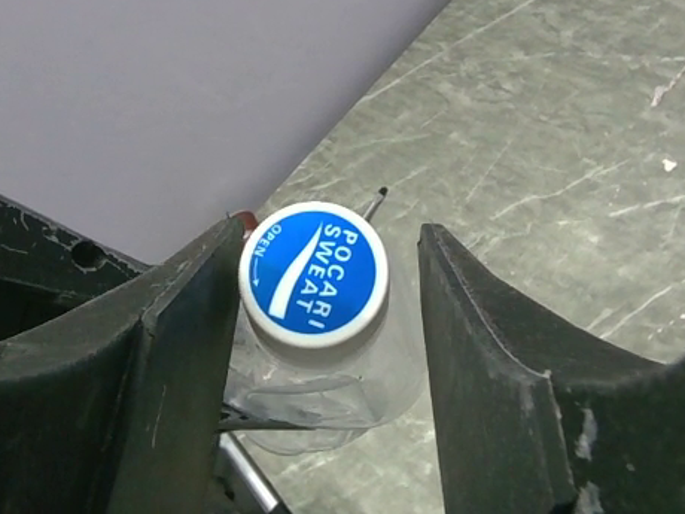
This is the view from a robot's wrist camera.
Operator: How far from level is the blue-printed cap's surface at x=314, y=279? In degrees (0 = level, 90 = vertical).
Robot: 26 degrees.
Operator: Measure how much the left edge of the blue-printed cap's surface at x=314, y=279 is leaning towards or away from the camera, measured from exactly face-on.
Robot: Away by 4 degrees.
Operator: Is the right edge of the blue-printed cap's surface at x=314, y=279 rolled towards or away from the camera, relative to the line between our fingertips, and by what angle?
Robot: 0 degrees.
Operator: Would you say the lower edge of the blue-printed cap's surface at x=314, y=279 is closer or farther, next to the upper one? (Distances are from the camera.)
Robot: Closer.
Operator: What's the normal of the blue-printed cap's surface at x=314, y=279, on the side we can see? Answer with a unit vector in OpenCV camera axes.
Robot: x=-0.03, y=-0.21, z=-0.98
